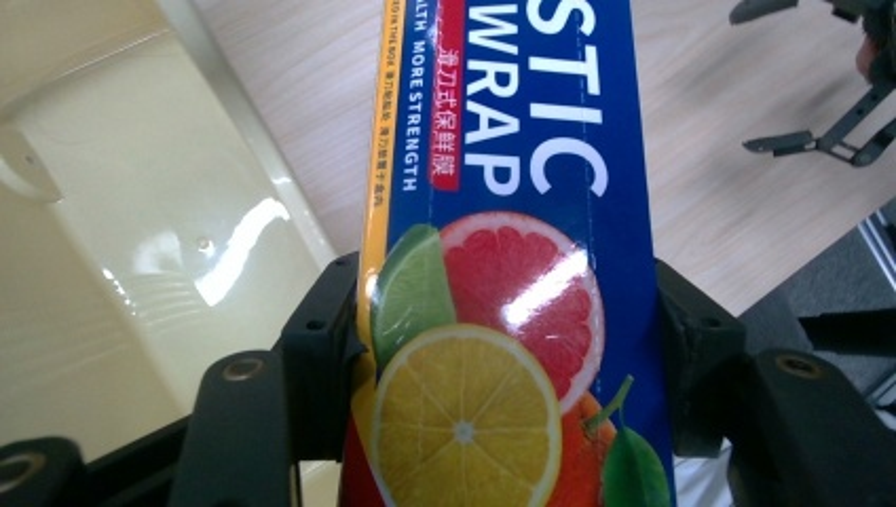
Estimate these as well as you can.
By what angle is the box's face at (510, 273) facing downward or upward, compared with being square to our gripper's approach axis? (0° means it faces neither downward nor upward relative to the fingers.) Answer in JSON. {"direction": "up", "degrees": 33}
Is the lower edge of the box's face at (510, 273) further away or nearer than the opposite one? nearer
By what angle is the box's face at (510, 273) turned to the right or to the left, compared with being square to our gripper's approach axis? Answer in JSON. {"direction": "right", "degrees": 4}
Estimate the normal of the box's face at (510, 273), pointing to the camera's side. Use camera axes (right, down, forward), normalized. x=0.06, y=-0.26, z=-0.96
